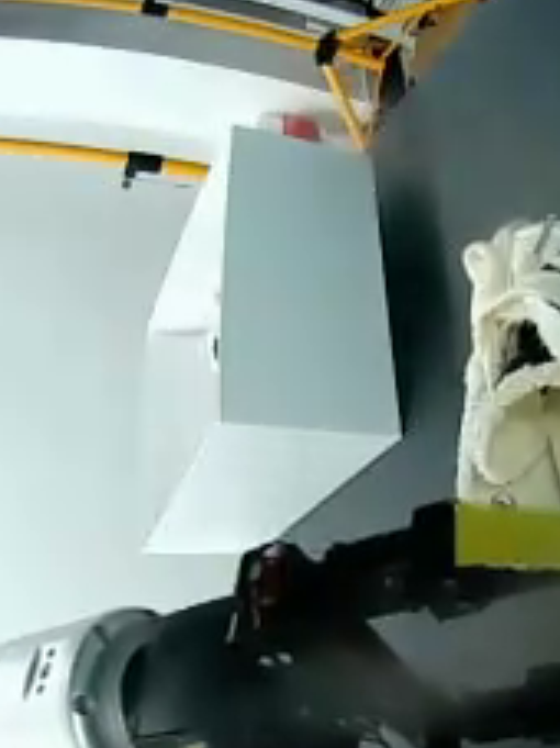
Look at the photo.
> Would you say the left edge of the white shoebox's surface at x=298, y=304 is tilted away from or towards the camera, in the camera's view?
towards the camera
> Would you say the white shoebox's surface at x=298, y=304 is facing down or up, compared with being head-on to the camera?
up
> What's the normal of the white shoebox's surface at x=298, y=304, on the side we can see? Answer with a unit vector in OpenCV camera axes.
[0.36, -0.45, -0.82]
